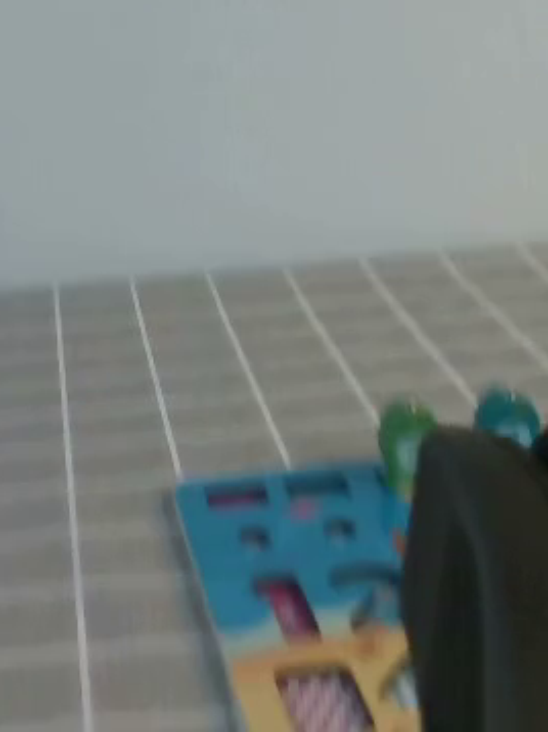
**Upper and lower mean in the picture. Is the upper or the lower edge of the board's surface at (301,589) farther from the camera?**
the upper edge

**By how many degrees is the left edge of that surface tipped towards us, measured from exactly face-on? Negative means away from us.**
-3

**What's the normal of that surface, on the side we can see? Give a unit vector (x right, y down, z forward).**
(-0.05, -0.91, -0.40)

